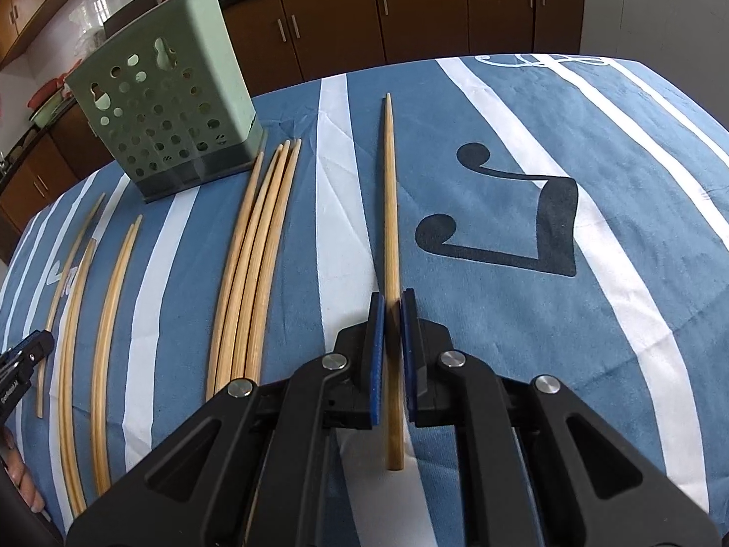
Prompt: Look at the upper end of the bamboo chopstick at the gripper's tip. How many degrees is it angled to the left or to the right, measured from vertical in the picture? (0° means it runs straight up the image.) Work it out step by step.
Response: Ends: upper column 388, row 93; lower column 395, row 470
Result: 1 deg left

